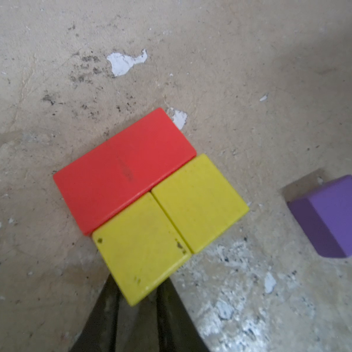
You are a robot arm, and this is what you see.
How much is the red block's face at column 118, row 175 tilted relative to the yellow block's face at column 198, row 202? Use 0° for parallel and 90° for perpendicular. 1°
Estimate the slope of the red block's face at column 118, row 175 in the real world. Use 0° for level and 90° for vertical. 1°
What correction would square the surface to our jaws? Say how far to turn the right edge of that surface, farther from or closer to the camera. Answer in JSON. {"turn": "none", "degrees": 0}
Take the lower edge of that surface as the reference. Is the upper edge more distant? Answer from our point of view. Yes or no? Yes
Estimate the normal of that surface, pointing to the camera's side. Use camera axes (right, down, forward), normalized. x=0.19, y=-0.32, z=-0.93
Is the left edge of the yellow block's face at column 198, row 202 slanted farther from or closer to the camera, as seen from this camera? Closer
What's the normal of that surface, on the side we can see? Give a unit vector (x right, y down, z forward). x=0.17, y=-0.33, z=-0.93
